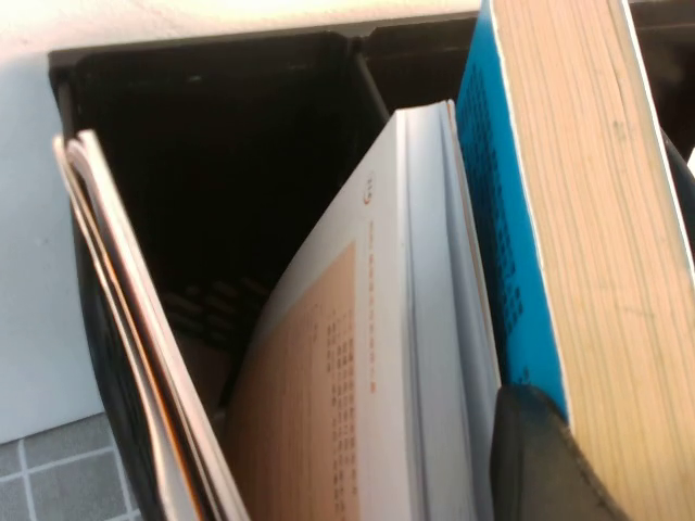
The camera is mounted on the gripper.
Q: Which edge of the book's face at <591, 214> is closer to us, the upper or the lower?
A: lower
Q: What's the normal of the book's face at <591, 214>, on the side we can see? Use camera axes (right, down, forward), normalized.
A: (-0.05, -0.37, -0.93)
